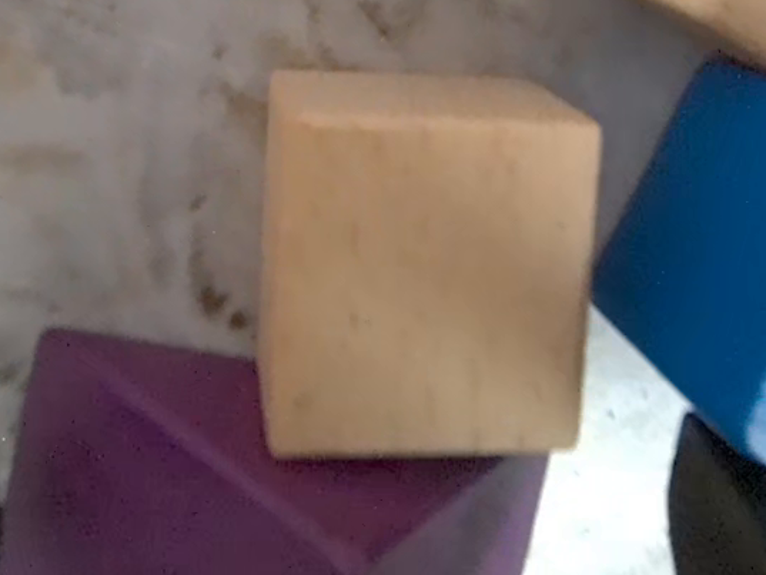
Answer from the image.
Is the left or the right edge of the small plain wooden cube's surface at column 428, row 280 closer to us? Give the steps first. Normal (right, down, forward): (0.13, 0.34, -0.93)
Result: the left edge
